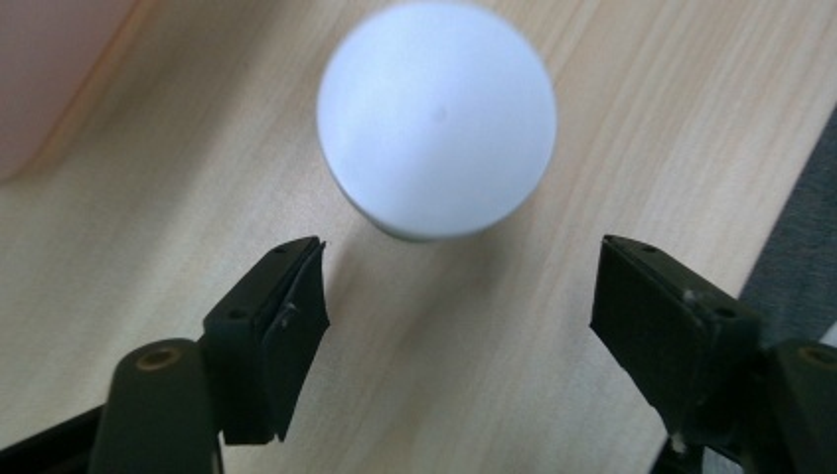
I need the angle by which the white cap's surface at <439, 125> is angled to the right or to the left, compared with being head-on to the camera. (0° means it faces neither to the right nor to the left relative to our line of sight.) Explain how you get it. Normal (right, down, forward): x=0.05, y=-0.01, z=-1.00
Result: 6° to the right
